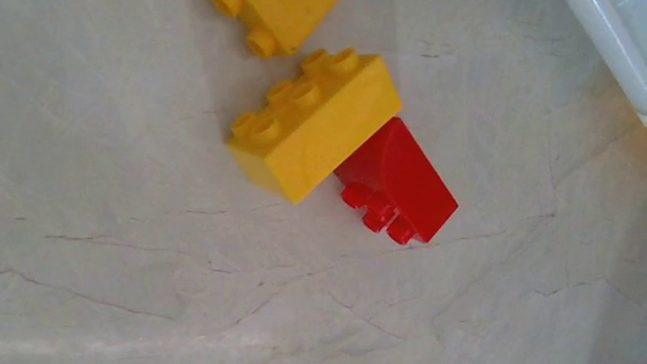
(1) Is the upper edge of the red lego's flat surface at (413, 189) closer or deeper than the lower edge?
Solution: Closer
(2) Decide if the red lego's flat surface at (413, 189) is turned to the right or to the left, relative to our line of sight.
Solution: Right
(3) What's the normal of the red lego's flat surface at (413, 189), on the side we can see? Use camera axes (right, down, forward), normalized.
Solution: x=0.50, y=0.23, z=-0.83
